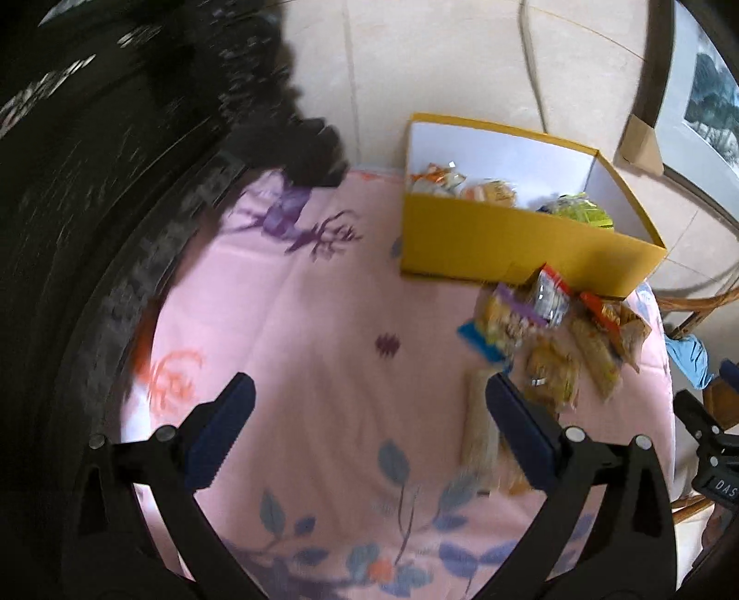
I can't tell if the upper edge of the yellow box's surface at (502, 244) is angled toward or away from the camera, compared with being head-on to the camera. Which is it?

toward

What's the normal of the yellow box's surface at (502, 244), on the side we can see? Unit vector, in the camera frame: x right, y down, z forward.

[-0.17, 0.83, -0.52]

